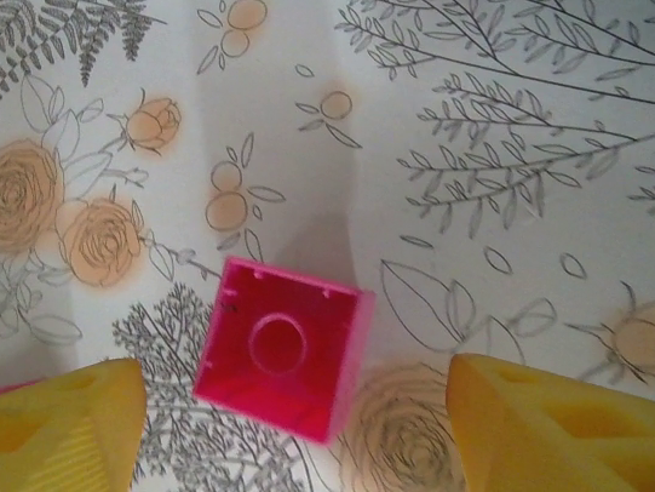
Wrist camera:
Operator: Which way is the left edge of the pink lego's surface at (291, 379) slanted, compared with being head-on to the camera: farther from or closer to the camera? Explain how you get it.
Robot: Normal (right, down, forward): [-0.30, -0.16, -0.94]
Result: farther from the camera
